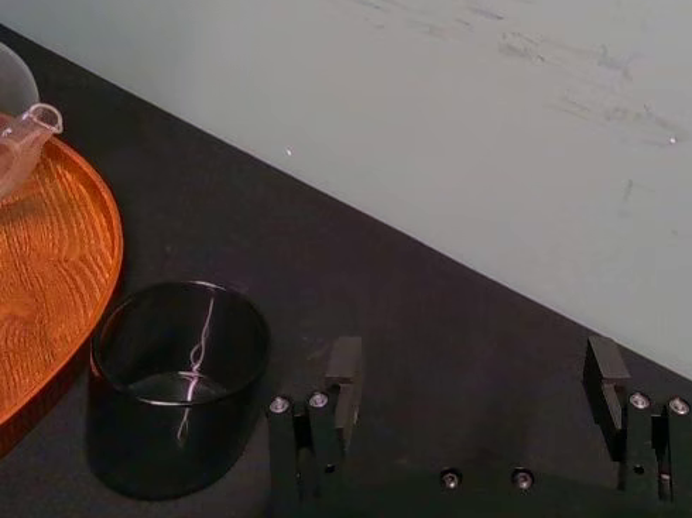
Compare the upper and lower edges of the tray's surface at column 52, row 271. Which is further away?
the upper edge
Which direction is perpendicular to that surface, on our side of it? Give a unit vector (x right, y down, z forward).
[0.23, -0.76, -0.61]
